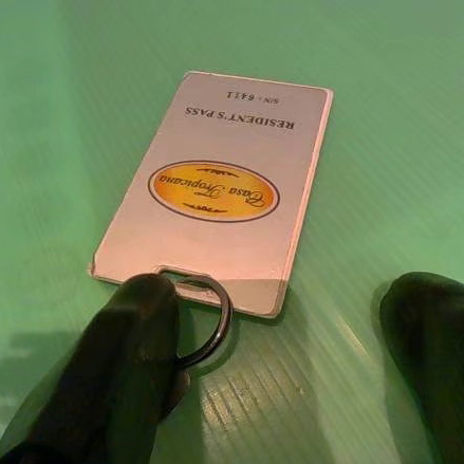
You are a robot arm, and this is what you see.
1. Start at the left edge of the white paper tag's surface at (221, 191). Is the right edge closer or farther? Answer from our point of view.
closer
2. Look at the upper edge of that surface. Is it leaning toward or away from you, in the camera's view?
away
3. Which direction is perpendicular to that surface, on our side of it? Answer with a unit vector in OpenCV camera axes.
(-0.12, -0.53, -0.84)
